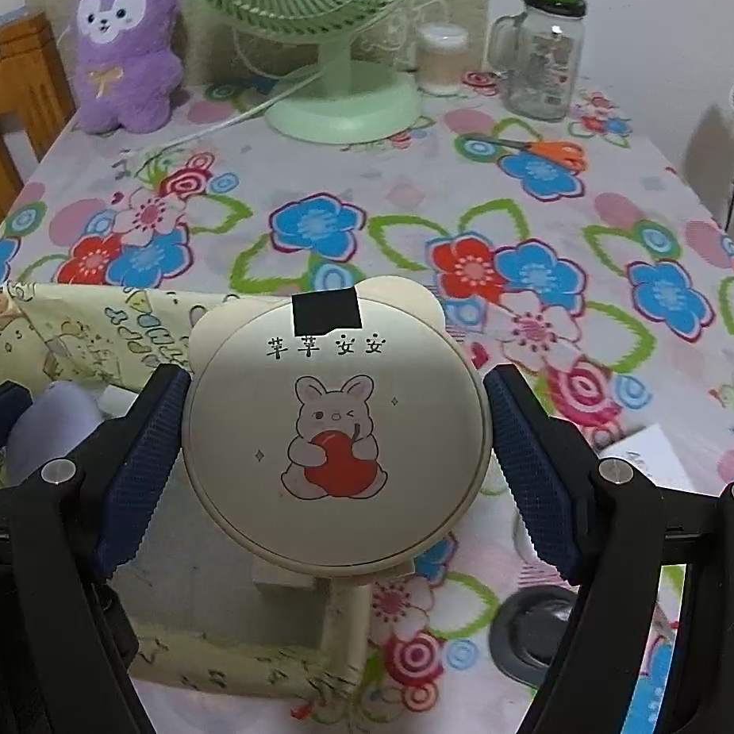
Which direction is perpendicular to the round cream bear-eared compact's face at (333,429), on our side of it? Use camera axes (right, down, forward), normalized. (0.01, -0.42, -0.91)
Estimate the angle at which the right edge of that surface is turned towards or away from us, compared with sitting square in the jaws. 3° towards us
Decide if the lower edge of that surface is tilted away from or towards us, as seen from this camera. towards us
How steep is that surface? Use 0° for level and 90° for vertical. 8°
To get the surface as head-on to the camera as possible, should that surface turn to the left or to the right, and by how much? turn it 3° to the right
